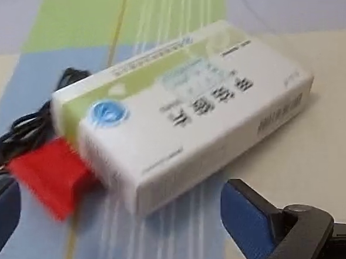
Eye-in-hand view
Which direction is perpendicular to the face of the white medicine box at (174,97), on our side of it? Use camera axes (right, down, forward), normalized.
x=0.08, y=-0.69, z=-0.72
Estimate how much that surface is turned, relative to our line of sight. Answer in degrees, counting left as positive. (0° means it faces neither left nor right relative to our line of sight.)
-7
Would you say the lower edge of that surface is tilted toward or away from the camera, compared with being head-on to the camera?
toward the camera
